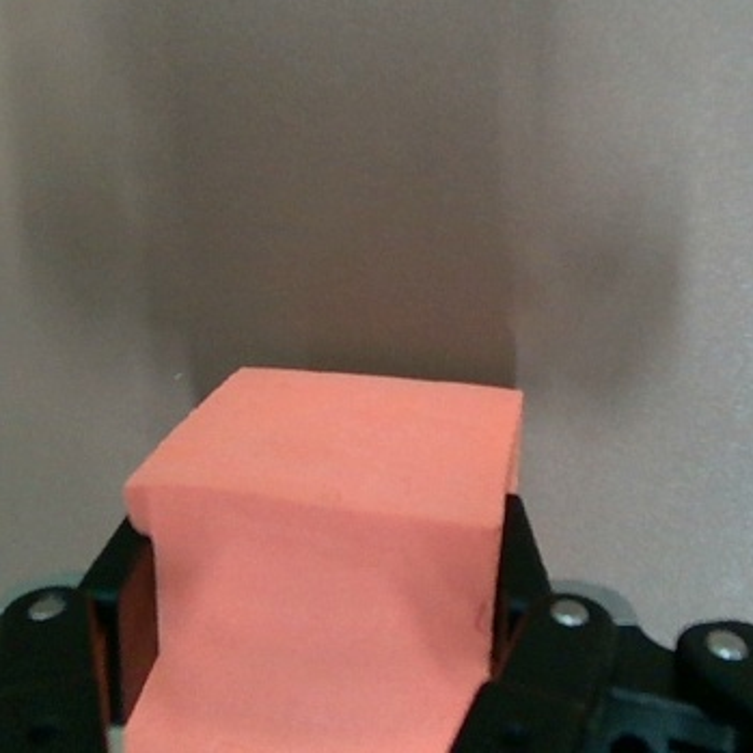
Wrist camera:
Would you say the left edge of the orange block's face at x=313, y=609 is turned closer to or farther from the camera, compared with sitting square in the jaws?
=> farther
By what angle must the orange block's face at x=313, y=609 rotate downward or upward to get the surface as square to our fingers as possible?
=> turn it up by 5 degrees
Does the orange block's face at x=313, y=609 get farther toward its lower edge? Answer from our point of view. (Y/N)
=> Y
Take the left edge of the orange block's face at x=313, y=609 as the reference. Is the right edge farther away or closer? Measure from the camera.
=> closer
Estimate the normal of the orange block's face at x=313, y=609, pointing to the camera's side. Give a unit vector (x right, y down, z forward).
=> x=-0.20, y=0.33, z=-0.92
